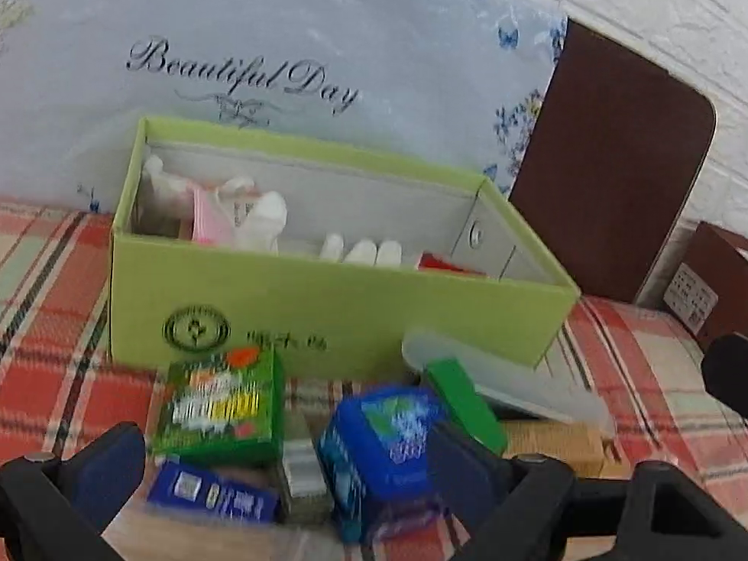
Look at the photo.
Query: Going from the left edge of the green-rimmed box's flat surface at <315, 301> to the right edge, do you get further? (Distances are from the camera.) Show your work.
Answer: Normal (right, down, forward): x=0.24, y=0.61, z=-0.76
Result: yep
